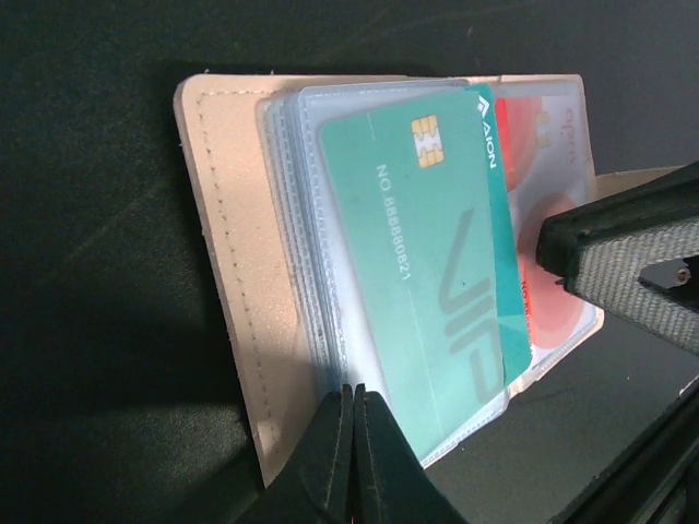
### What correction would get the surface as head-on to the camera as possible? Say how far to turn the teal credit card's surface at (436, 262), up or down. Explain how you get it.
Normal (right, down, forward): (0.55, 0.10, -0.83)
Result: Turn it 8 deg up.

